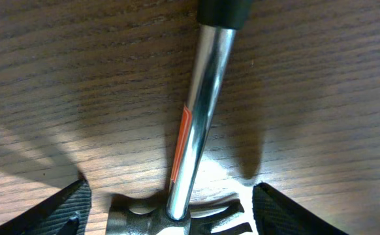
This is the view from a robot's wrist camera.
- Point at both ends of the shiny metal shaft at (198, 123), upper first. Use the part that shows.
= (219, 27) and (176, 220)
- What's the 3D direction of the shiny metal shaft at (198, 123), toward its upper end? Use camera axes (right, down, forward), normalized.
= (0.17, -0.85, -0.50)
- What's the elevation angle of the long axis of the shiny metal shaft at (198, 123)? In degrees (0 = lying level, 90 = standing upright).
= 1°
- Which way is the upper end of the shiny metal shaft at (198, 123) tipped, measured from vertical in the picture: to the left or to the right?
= To the right
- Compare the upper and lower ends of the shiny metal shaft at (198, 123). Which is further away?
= The lower end
